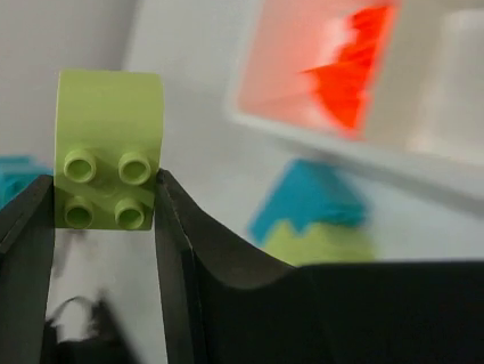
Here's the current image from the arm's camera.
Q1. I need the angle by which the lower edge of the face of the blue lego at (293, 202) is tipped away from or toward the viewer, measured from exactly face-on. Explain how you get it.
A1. Normal (right, down, forward): [-0.81, -0.14, -0.57]
Result: Toward the viewer by 10 degrees

